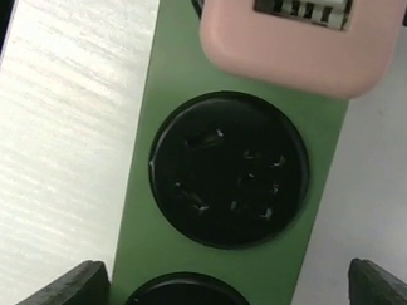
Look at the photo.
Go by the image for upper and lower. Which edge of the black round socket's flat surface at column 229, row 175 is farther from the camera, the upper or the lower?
Lower
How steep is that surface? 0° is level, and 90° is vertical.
1 deg
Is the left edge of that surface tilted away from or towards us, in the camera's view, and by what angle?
Away by 3 deg
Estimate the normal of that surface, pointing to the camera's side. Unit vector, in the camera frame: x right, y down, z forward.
(-0.10, 0.22, -0.97)
